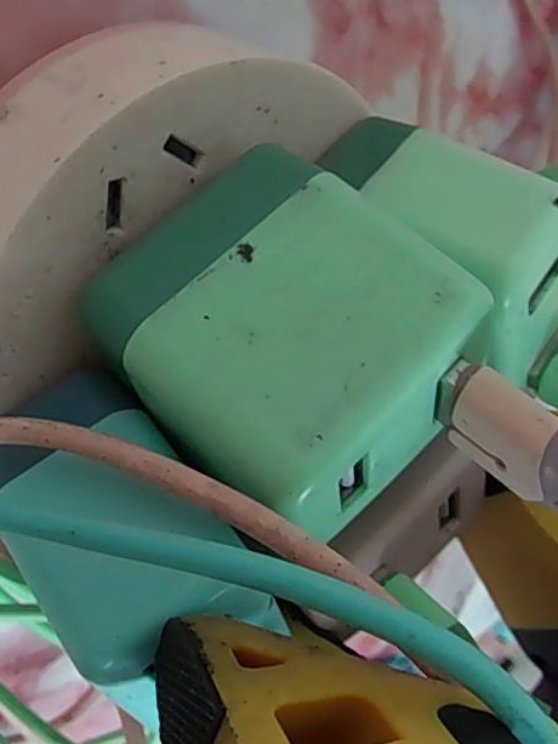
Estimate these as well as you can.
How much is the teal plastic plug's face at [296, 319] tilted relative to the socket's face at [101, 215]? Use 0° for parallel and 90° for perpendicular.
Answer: 71°
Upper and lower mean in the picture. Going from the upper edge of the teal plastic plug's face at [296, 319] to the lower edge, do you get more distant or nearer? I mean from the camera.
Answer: nearer
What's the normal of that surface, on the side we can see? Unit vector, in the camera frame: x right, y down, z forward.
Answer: x=-0.05, y=-0.47, z=-0.88
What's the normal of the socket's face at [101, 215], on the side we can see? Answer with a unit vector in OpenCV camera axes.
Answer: x=0.60, y=0.47, z=-0.65
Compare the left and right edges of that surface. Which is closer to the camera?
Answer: left
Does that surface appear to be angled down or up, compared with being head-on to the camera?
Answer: down
